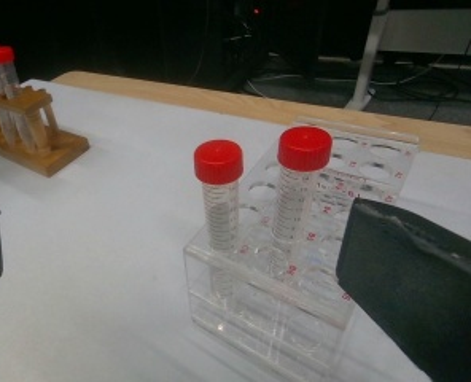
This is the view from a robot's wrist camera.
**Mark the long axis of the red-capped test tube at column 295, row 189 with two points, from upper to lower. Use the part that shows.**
column 307, row 126 and column 284, row 250

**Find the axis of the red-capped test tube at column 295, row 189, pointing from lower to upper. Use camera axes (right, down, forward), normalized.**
[0.02, -0.73, -0.68]

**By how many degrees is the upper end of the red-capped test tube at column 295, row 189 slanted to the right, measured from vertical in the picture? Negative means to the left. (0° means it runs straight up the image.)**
10

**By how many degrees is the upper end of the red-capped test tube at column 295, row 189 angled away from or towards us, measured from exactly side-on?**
43 degrees towards us.

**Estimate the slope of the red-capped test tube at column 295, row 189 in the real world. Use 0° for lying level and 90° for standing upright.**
87 degrees.

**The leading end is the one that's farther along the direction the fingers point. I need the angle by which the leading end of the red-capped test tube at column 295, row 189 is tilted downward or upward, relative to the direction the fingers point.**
66 degrees downward.

